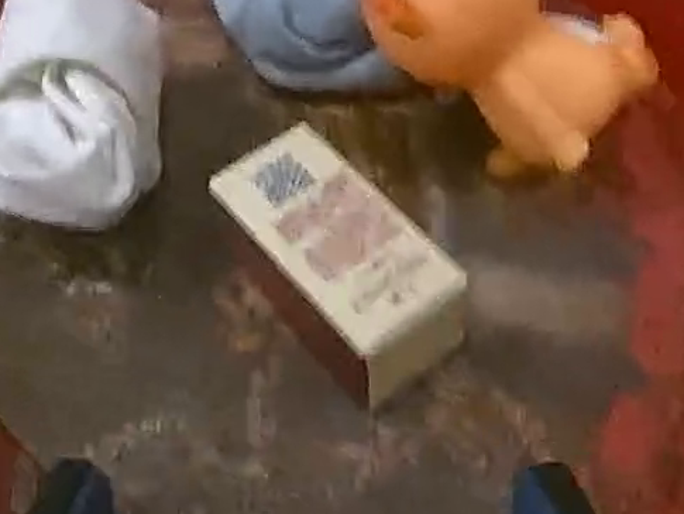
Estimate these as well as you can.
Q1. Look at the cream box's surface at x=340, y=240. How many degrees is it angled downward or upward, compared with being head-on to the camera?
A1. Up by 35°.

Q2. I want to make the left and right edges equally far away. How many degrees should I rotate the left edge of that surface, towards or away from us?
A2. Turn it towards us by 7°.

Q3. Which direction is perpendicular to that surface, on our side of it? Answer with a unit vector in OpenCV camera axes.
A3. (-0.09, -0.56, -0.83)

